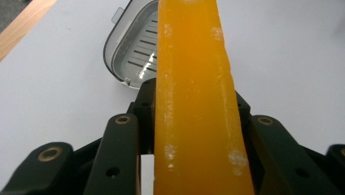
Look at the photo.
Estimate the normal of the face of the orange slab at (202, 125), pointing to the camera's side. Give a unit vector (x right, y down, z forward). (0.00, -0.38, -0.92)
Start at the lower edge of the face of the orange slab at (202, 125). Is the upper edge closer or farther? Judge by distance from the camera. farther
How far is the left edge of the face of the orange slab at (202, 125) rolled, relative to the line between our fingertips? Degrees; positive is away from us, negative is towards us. 0
